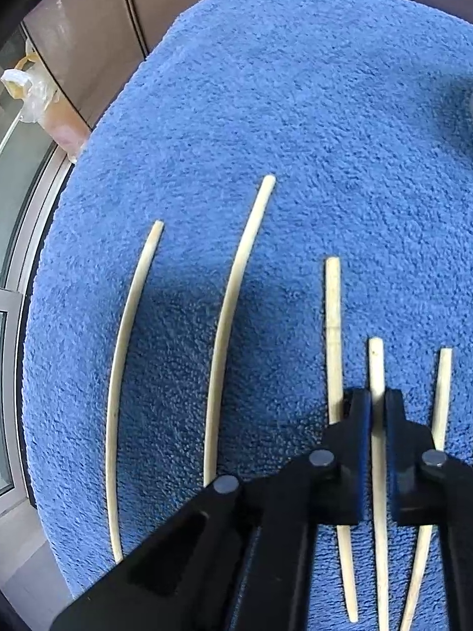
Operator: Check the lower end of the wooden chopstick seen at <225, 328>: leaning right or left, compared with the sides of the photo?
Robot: left
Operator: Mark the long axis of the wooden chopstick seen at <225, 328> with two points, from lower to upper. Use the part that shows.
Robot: <208, 487> and <269, 173>
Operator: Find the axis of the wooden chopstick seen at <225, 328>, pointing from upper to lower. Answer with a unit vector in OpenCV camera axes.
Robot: [-0.21, 0.98, -0.03]
